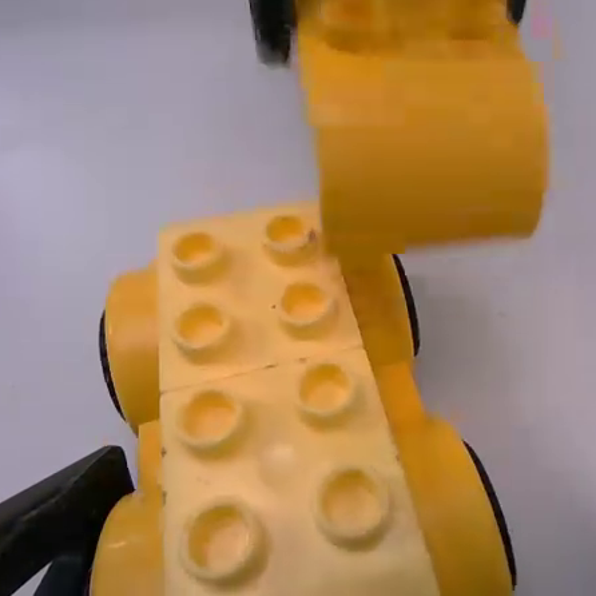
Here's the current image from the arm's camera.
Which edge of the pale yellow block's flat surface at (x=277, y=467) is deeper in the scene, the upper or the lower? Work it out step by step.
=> Normal (right, down, forward): (-0.12, -0.58, -0.81)
Result: the upper edge
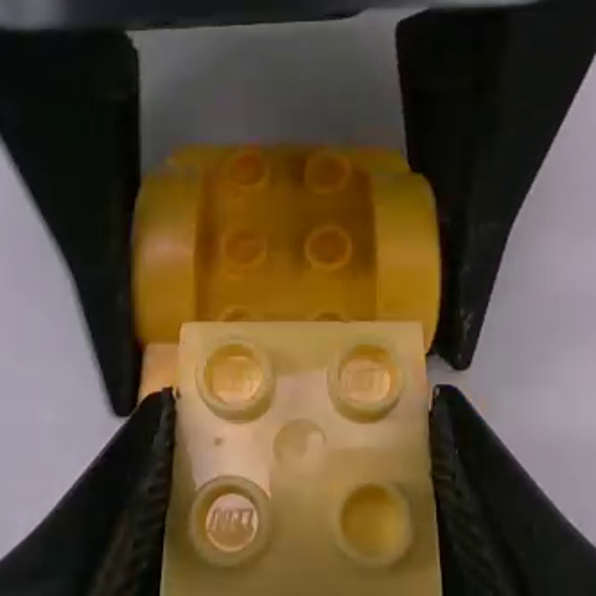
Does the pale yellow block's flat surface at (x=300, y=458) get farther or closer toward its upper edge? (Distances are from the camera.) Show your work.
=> Normal (right, down, forward): (-0.03, -0.35, -0.94)
Result: farther
